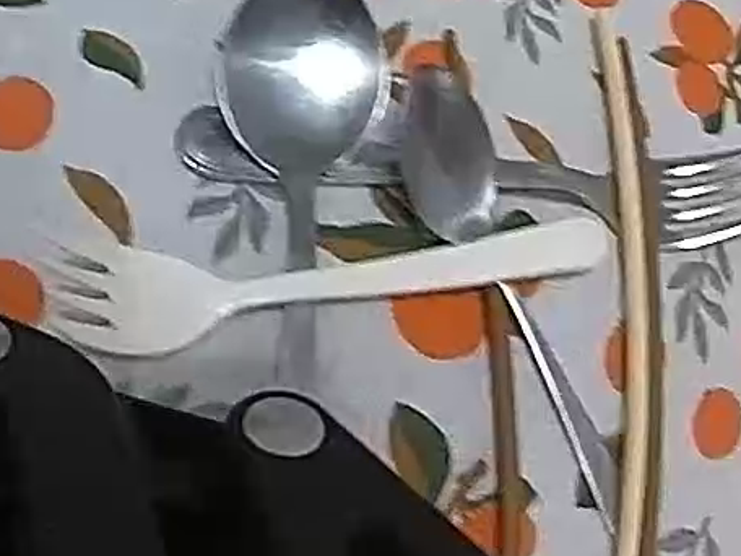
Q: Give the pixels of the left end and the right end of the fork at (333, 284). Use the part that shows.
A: (47, 311) and (611, 230)
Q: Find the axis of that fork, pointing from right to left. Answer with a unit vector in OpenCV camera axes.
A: [-0.95, 0.10, -0.29]
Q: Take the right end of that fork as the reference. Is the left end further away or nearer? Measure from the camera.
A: Nearer.
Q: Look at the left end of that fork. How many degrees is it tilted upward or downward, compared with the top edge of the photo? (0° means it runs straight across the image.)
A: 8 deg downward.
